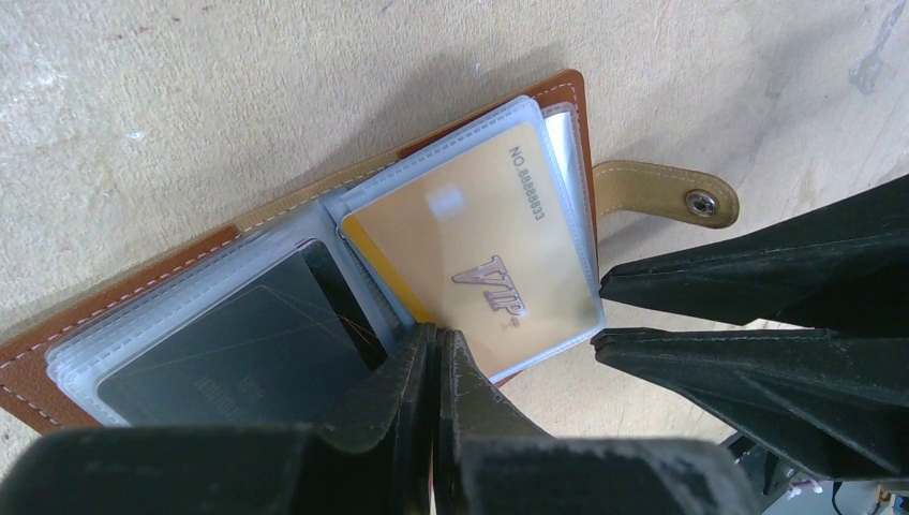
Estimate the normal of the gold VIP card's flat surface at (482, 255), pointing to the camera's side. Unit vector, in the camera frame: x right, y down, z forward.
(0.27, 0.56, -0.79)

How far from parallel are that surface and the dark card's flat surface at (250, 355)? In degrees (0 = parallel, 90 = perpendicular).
21 deg

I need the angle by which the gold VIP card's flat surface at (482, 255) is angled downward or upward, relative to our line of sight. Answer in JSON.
{"direction": "down", "degrees": 36}

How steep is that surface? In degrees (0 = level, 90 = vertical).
15 deg

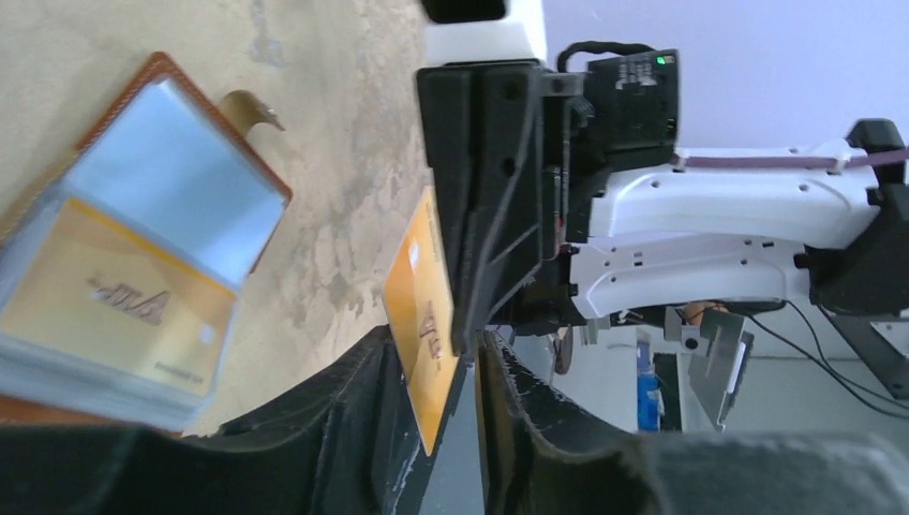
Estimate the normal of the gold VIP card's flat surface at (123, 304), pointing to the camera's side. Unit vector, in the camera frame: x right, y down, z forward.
(0.93, -0.17, -0.34)

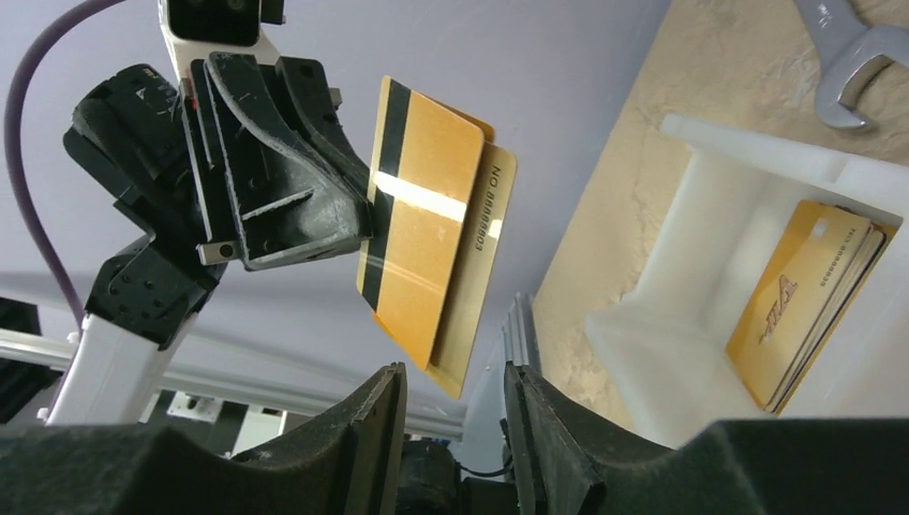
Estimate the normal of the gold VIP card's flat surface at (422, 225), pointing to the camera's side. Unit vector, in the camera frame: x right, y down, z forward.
(-0.78, 0.15, -0.60)

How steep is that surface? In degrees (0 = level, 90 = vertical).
38 deg

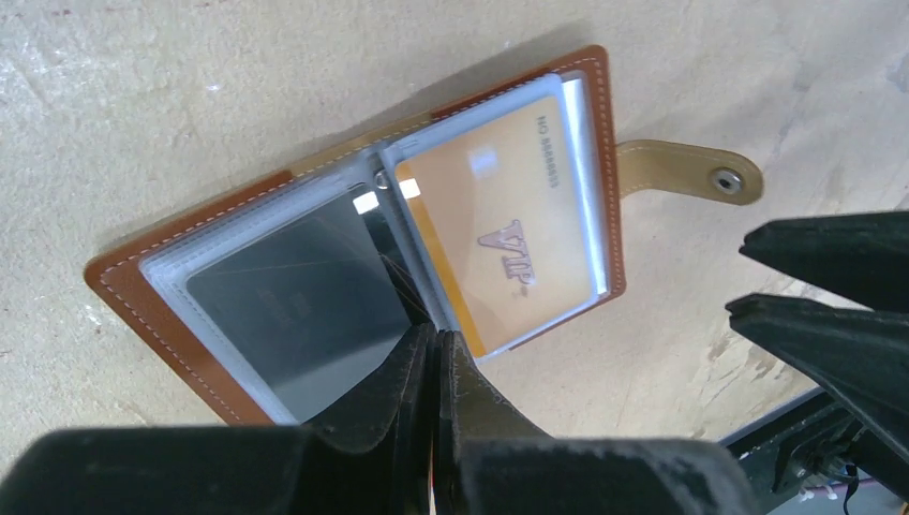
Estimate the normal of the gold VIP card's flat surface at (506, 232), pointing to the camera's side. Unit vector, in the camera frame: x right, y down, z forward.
(0.33, 0.45, -0.83)

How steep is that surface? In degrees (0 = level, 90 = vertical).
3 deg

